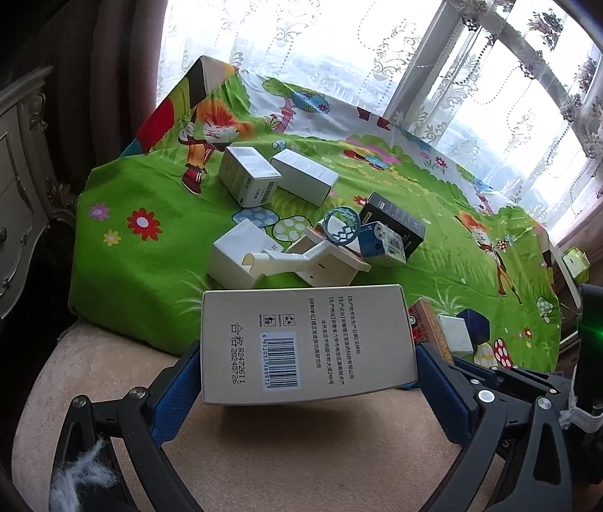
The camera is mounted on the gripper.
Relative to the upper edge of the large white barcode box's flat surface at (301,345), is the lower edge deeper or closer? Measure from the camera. Closer.
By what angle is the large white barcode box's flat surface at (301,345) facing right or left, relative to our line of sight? 6° right.
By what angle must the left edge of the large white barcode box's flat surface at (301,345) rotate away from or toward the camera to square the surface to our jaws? Turn it 7° away from the camera.
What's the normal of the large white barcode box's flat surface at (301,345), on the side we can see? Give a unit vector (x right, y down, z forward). [0.10, -0.52, -0.84]
